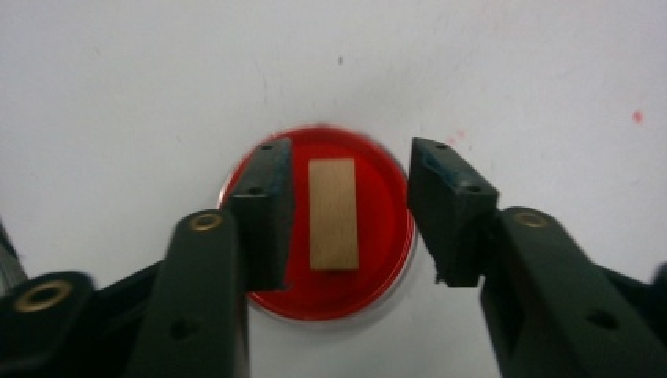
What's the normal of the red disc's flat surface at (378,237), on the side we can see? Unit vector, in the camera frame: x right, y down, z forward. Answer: [-0.07, -0.26, -0.96]
